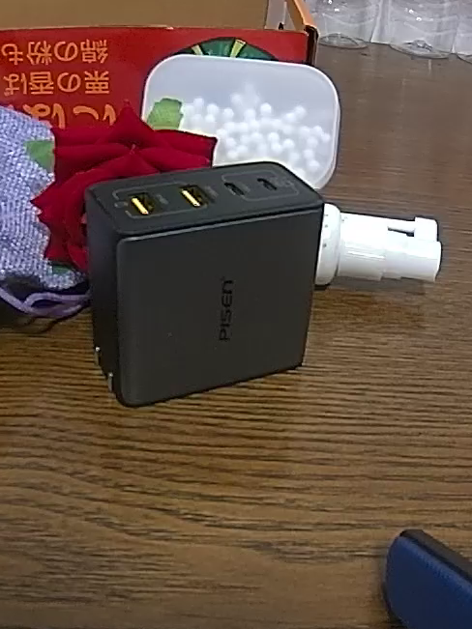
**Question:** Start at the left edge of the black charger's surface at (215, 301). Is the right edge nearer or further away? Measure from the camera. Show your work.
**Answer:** Normal (right, down, forward): (0.41, 0.51, -0.75)
Result: Further away

